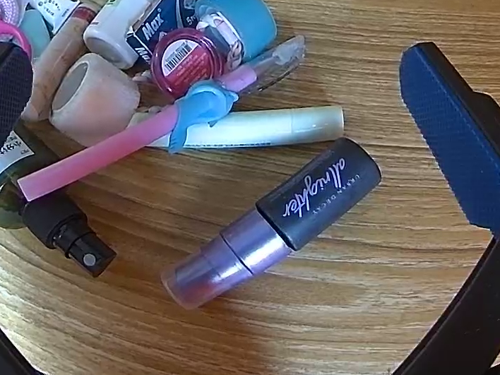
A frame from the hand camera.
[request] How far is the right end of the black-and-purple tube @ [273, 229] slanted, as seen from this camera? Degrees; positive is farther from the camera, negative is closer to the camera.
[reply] 0
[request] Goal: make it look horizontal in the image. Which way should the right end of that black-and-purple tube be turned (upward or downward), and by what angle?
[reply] Turn it downward by 36 deg
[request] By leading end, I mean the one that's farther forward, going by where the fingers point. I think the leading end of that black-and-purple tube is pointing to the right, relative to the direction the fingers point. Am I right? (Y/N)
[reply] Y
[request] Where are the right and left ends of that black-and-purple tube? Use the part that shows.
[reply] [366, 152] and [171, 295]
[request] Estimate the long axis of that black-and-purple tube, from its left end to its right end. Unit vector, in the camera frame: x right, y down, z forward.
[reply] (0.79, -0.62, 0.01)
